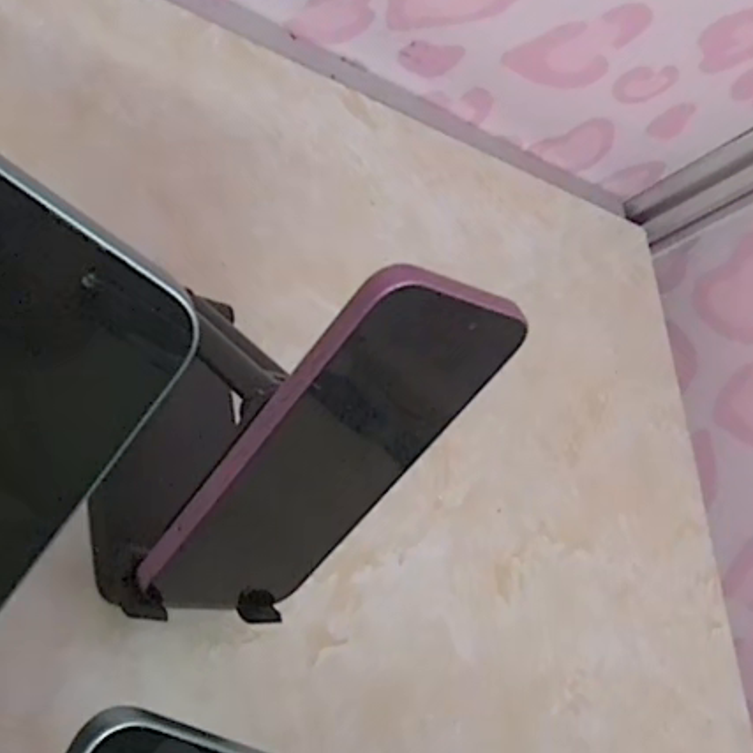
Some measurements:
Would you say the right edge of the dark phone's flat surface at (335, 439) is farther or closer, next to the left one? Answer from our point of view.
farther
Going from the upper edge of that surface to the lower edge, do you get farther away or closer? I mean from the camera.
farther away
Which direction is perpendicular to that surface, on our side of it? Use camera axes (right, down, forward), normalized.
[0.40, 0.73, -0.55]
